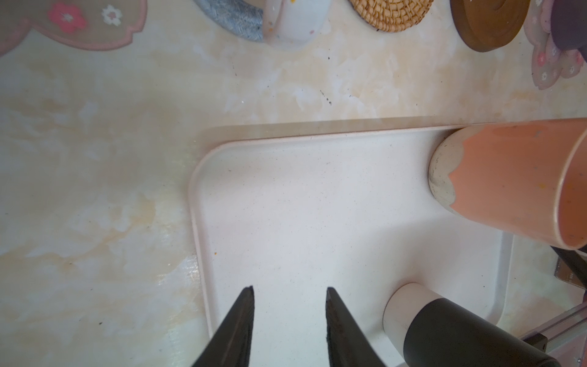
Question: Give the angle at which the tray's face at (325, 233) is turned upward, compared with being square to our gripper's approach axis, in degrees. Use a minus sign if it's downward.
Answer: 18

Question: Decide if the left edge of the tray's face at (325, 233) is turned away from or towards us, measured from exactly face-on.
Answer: towards

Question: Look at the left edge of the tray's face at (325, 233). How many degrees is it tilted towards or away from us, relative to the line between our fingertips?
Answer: towards by 19 degrees

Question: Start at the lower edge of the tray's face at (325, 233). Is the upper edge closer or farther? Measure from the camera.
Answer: closer

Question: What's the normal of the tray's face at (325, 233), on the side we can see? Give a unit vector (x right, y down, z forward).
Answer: [0.34, 0.16, -0.93]

